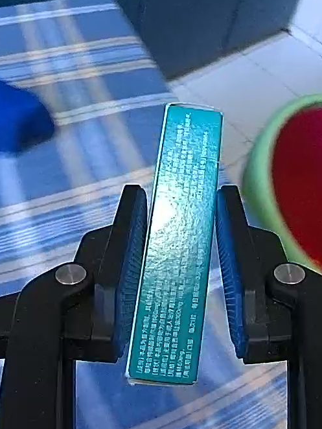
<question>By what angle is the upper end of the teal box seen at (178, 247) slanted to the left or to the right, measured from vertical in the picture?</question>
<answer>7 degrees to the right</answer>
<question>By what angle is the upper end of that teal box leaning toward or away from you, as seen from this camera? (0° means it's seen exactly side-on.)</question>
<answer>11 degrees away from me</answer>
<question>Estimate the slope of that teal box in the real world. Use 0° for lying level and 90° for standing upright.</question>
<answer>16 degrees</answer>
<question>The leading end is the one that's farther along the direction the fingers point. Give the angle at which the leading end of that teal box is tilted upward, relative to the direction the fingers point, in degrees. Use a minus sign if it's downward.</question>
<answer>43</answer>
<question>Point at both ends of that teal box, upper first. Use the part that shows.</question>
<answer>(195, 106) and (160, 385)</answer>
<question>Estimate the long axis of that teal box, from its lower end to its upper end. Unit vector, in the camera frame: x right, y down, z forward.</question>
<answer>(0.14, -0.96, 0.25)</answer>
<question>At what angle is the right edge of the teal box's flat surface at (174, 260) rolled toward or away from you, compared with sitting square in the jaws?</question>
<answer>4 degrees away from me</answer>
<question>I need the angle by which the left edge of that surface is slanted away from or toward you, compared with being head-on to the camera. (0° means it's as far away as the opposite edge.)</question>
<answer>4 degrees toward me</answer>
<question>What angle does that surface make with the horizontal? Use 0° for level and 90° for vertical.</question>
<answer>17 degrees</answer>
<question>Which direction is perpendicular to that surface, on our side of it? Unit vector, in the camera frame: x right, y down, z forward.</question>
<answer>(0.04, -0.24, -0.97)</answer>
